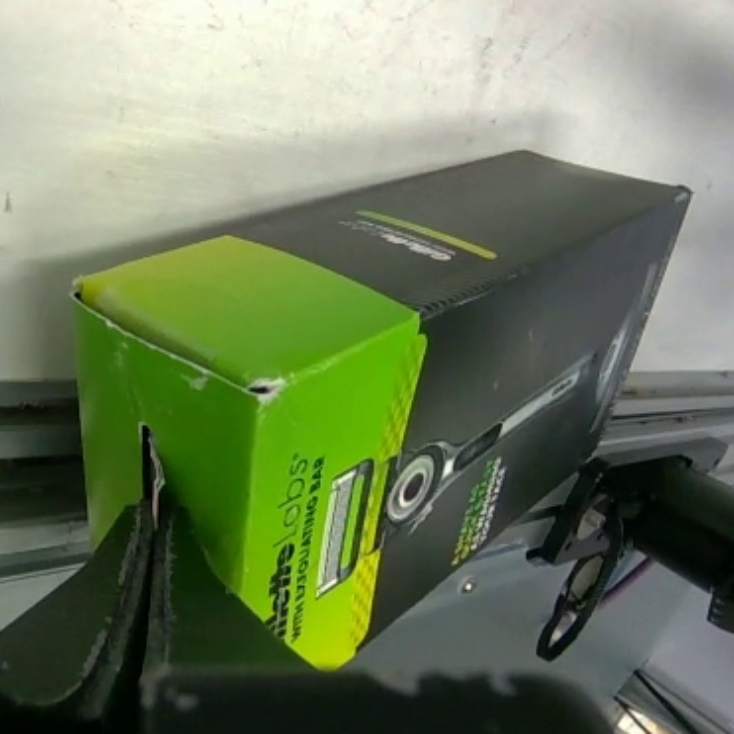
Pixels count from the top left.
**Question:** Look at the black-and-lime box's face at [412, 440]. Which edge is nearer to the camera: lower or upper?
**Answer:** upper

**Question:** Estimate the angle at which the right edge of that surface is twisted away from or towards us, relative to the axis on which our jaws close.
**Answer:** away by 43 degrees

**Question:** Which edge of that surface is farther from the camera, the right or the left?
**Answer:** right

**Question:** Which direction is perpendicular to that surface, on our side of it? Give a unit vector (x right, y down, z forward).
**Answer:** x=0.79, y=0.39, z=-0.48

